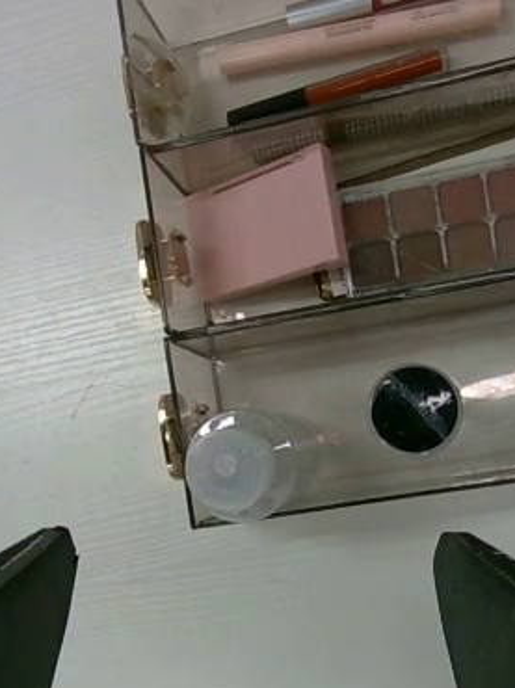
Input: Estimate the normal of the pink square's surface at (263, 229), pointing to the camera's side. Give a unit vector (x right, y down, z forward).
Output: x=-0.48, y=-0.06, z=-0.88
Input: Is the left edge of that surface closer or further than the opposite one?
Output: further
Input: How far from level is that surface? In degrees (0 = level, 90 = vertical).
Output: 17°
